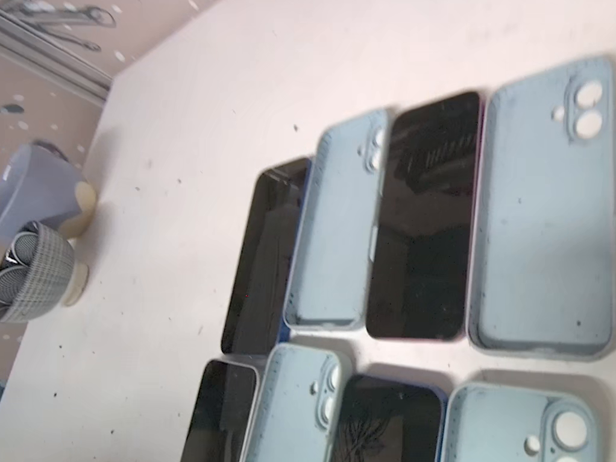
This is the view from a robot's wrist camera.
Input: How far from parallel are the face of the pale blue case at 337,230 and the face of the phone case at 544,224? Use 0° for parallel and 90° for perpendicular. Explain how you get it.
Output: Normal (right, down, forward): (-0.75, -0.34, -0.57)
Other normal: (-0.75, -0.34, -0.57)
Result: 0 deg
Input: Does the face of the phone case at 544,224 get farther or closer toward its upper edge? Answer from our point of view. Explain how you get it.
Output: Normal (right, down, forward): (-0.75, -0.34, -0.57)
Result: farther
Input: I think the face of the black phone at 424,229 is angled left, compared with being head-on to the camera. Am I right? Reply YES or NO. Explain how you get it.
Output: Normal (right, down, forward): (-0.75, -0.33, -0.57)
Result: YES
